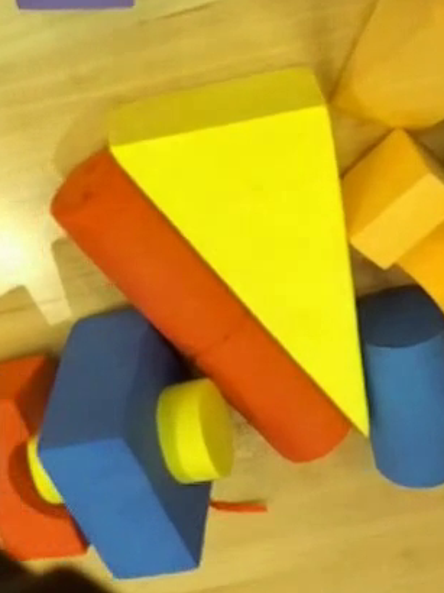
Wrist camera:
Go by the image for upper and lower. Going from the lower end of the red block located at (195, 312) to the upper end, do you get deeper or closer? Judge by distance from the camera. Closer
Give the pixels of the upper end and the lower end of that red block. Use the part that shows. (65, 176) and (329, 451)
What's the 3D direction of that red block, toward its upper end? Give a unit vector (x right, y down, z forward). (-0.61, -0.66, -0.44)
